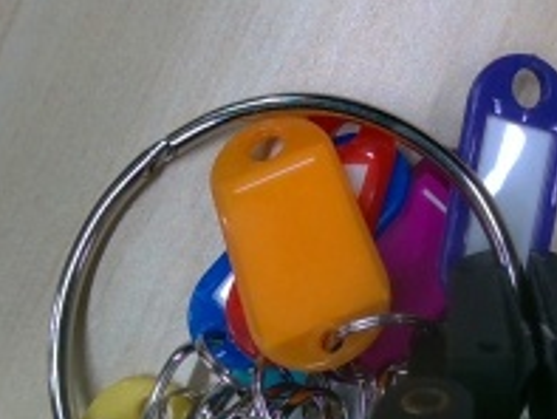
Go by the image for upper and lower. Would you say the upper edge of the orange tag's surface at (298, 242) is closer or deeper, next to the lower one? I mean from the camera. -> Deeper
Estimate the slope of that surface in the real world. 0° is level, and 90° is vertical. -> 25°
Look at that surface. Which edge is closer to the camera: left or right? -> The right edge
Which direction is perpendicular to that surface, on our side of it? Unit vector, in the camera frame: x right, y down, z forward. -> (-0.35, -0.42, -0.84)
